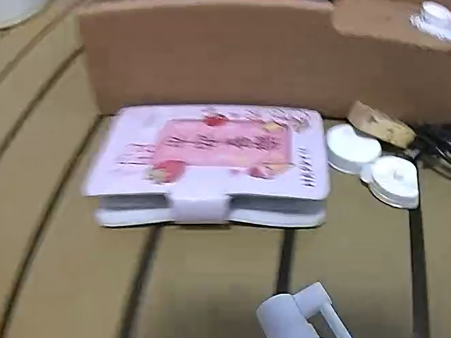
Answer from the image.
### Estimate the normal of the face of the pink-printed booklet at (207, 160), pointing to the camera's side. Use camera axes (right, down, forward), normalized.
[-0.01, -0.76, -0.65]

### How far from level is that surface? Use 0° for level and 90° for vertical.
6°

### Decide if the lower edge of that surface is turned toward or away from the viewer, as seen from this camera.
Toward the viewer

